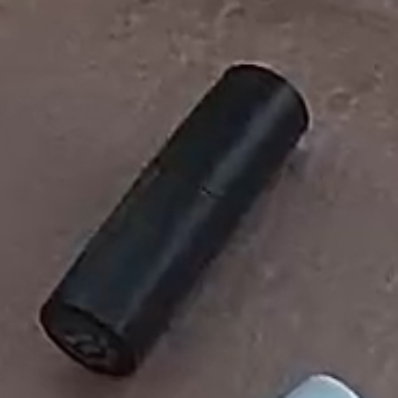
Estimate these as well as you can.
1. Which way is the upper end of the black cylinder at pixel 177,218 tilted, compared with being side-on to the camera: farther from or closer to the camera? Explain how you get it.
Ends: upper 284,76; lower 76,364
Axis, lower to upper (right, down, forward): [0.50, -0.70, 0.50]
Result: Farther.
